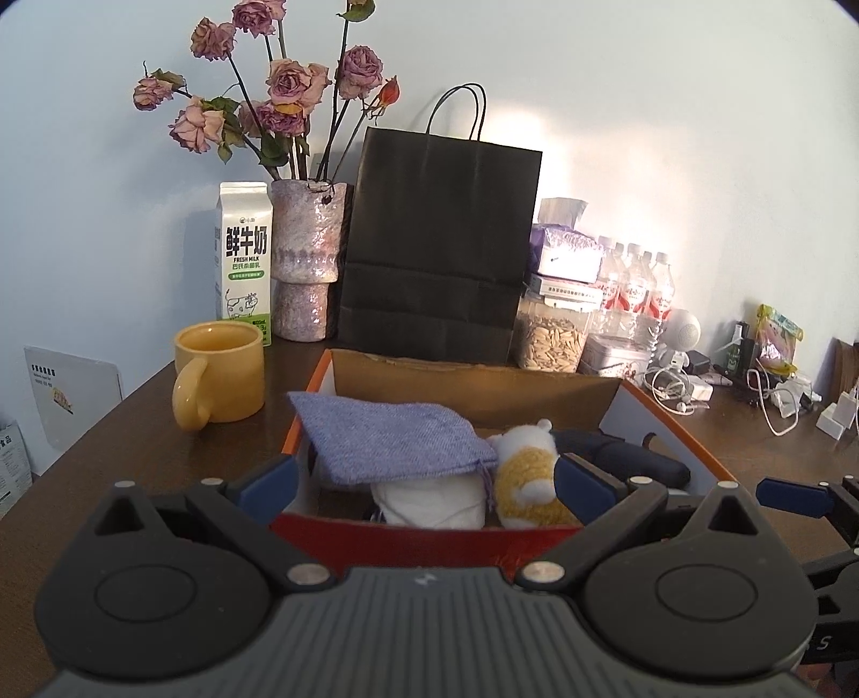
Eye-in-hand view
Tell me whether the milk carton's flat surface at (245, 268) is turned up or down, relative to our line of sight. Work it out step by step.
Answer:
Normal (right, down, forward): x=0.62, y=0.32, z=-0.72
Result: down
